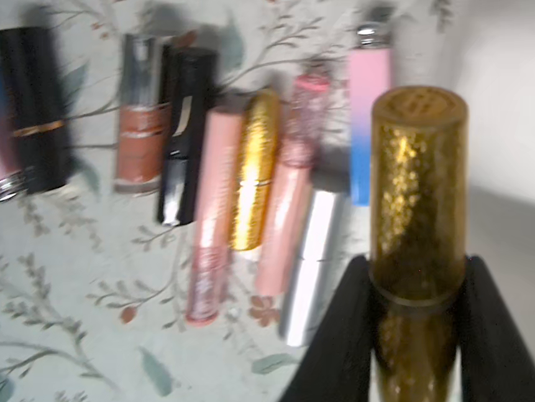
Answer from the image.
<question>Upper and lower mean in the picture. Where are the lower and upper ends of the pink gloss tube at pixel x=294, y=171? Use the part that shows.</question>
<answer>x=270, y=296 and x=314, y=64</answer>
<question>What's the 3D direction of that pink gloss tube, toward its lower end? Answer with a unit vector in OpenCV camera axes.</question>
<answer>(-0.13, 0.90, 0.41)</answer>
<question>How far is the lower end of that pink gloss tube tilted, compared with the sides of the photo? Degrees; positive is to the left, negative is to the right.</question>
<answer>11</answer>
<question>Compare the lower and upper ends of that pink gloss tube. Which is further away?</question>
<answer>Lower</answer>
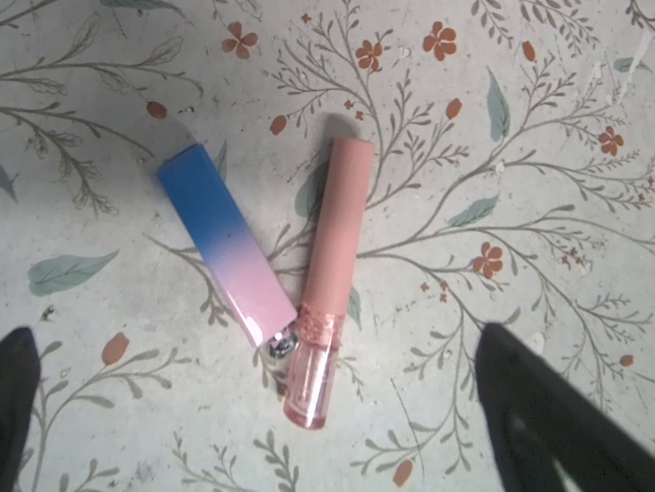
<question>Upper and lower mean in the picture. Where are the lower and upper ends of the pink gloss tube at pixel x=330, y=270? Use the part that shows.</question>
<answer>x=301, y=427 and x=355, y=138</answer>
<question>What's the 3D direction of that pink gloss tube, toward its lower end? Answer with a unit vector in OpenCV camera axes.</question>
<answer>(-0.22, 0.96, 0.19)</answer>
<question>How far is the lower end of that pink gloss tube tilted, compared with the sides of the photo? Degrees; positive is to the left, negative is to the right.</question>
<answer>11</answer>
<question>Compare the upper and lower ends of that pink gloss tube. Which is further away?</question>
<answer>Lower</answer>
